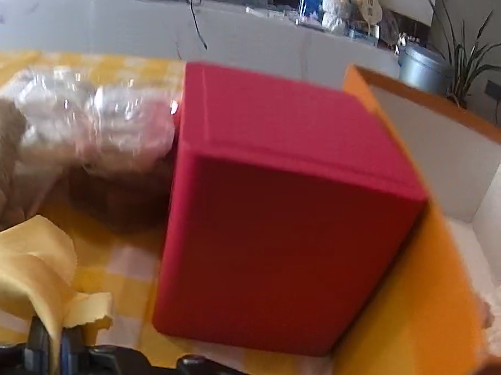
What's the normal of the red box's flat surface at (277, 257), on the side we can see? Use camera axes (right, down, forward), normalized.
(0.08, 0.55, -0.83)

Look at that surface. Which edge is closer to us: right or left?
The left edge

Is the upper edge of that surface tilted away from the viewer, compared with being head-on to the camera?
No

